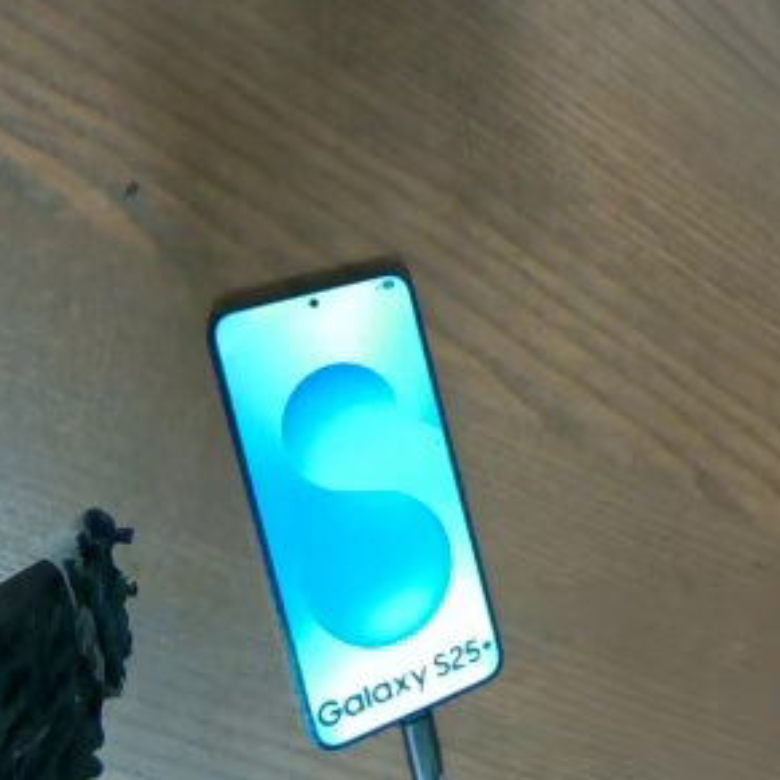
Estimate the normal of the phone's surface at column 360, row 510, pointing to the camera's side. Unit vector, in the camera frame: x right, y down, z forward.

[0.31, 0.03, -0.95]

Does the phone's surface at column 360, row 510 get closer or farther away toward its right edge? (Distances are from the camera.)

farther away

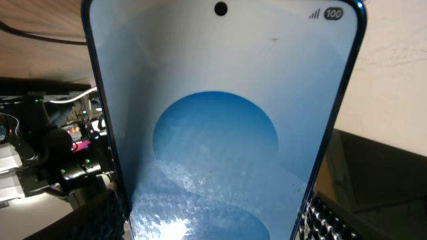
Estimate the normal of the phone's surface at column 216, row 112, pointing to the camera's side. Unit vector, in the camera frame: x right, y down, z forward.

[-0.10, 0.45, -0.89]

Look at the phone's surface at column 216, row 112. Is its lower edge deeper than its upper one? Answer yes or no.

yes

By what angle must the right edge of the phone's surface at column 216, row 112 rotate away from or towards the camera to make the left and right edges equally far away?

turn it 5 deg away from the camera

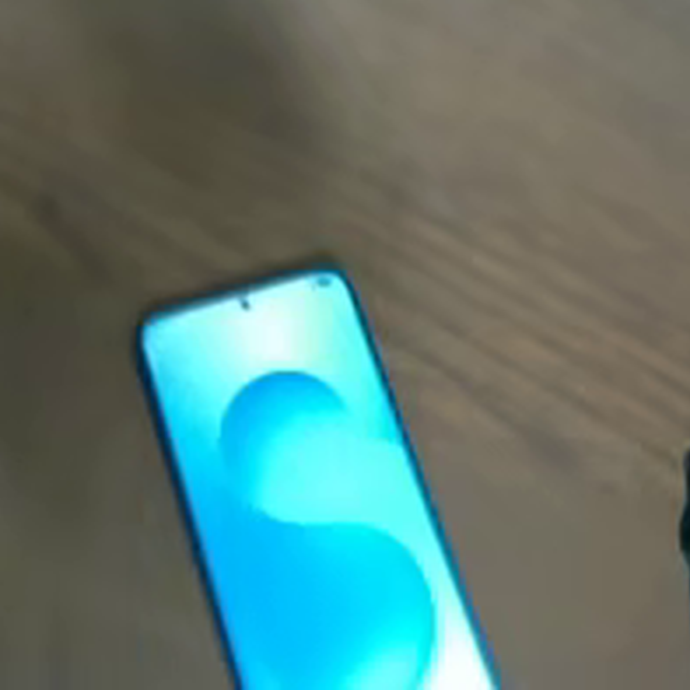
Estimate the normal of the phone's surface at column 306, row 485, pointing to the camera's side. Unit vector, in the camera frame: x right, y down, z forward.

[0.34, -0.23, -0.91]

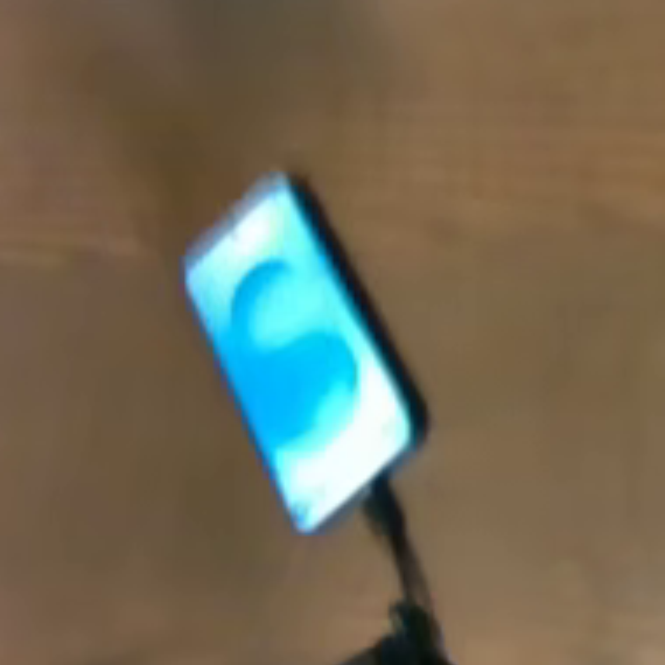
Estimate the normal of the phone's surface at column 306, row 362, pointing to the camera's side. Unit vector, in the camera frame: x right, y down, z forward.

[-0.72, -0.15, -0.68]

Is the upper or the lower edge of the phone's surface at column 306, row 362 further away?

upper

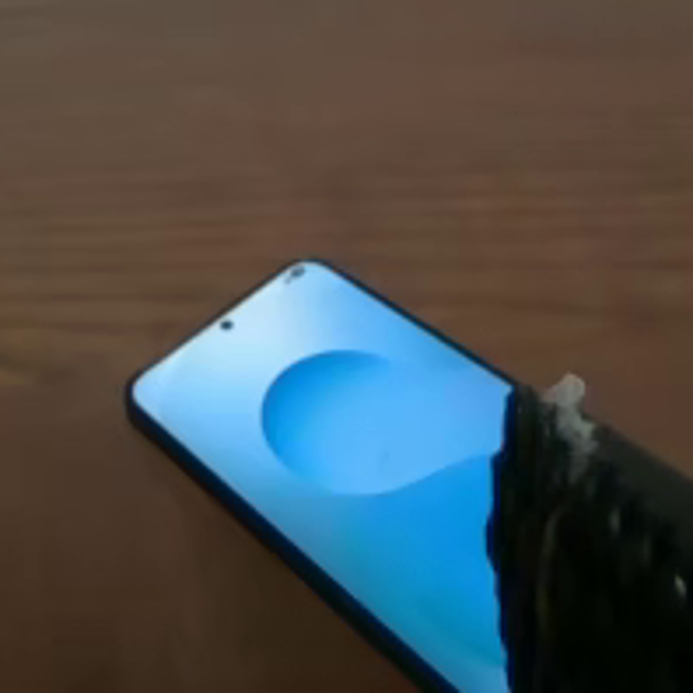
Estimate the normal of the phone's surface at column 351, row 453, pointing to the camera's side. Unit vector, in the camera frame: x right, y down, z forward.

[-0.01, -0.68, -0.73]

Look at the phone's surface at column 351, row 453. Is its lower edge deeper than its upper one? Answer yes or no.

no

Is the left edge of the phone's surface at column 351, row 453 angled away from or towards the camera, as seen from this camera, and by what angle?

0 deg

